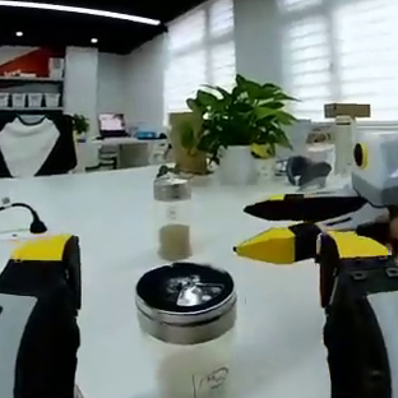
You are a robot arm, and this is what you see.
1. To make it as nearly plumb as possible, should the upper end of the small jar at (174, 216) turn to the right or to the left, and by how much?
0 deg
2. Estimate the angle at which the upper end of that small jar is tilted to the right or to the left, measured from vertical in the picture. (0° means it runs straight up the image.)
3 deg left
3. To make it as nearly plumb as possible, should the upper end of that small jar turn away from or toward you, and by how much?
0 deg
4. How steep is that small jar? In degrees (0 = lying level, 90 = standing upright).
90 deg
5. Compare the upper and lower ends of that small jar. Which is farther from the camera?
lower
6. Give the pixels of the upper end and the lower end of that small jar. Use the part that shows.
(172, 172) and (176, 260)
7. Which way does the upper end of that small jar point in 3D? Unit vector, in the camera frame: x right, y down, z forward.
x=-0.02, y=-0.96, z=-0.29
